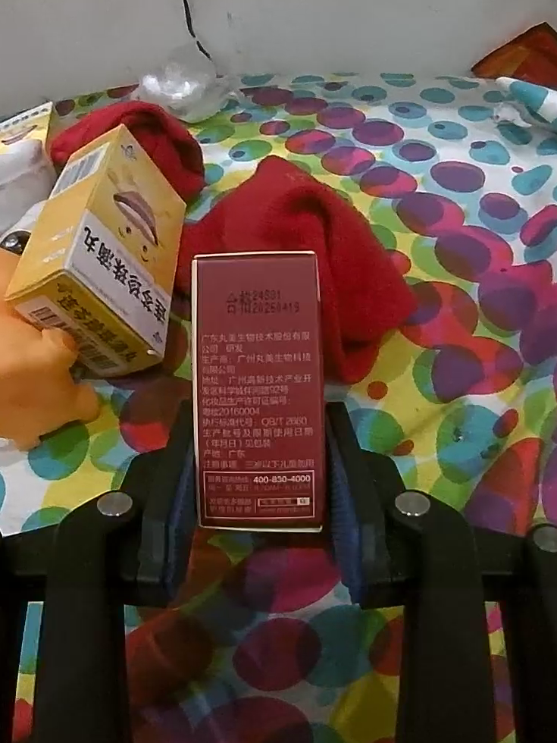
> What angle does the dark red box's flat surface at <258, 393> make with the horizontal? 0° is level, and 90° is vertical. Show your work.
Normal (right, down, forward): [-0.01, 0.04, -1.00]
Up: [-0.11, -0.54, -0.84]
Result: 35 degrees
